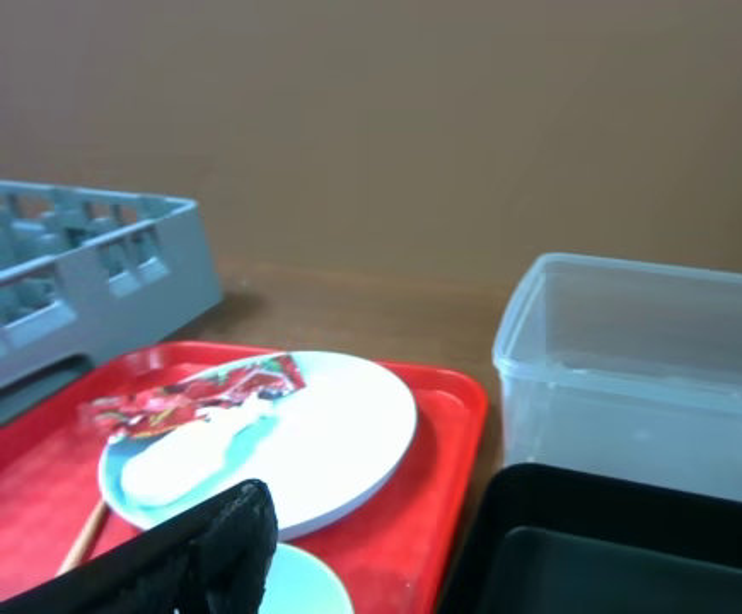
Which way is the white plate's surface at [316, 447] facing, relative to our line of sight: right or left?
Left.
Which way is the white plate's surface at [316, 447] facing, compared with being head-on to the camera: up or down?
Up.
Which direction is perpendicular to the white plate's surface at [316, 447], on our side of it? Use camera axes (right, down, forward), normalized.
[-0.09, -0.90, -0.43]
